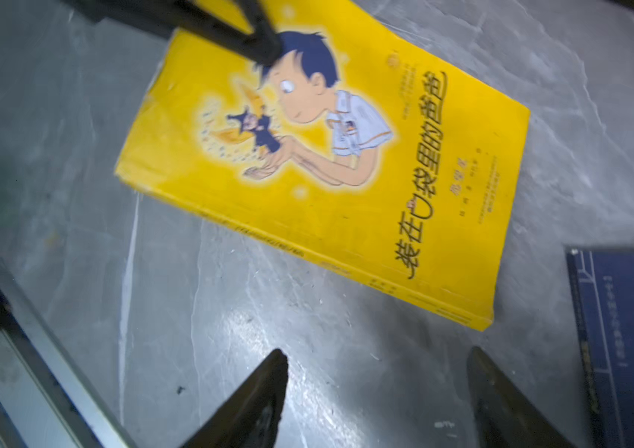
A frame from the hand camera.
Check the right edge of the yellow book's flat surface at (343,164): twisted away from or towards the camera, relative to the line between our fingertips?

away from the camera

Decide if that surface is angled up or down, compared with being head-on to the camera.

up

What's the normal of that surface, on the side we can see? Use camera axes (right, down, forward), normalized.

x=0.00, y=-0.13, z=-0.99

